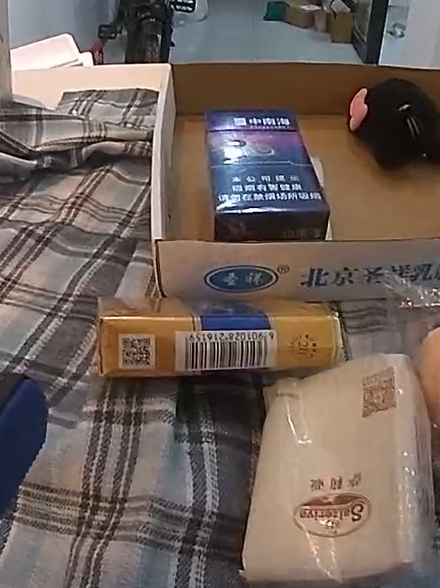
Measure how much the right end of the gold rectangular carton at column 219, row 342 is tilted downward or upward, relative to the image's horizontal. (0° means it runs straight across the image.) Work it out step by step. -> Ends: right column 342, row 338; left column 96, row 341
Result: 1° up
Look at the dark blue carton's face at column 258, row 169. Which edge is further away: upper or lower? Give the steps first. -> Normal (right, down, forward): (0.01, -0.69, -0.72)
Result: Upper
